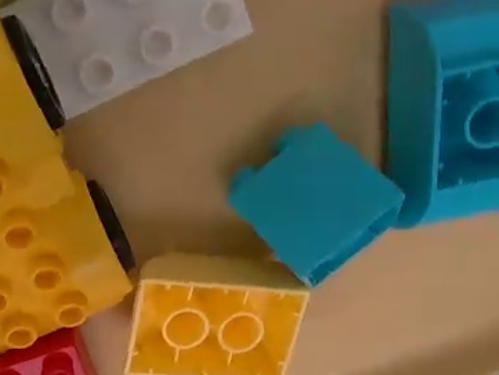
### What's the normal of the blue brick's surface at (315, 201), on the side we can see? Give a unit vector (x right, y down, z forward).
(-0.19, -0.26, -0.95)

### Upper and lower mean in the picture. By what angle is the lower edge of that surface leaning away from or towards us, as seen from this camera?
14° towards us.

